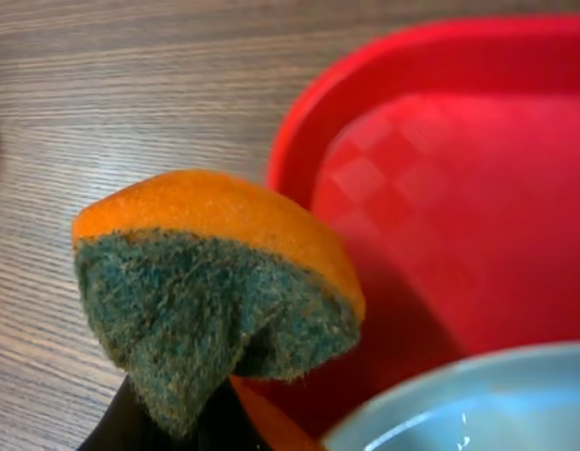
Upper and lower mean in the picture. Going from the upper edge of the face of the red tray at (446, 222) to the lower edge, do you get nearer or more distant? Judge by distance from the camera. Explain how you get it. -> Normal (right, down, forward): x=-0.09, y=-0.20, z=-0.98
Result: nearer
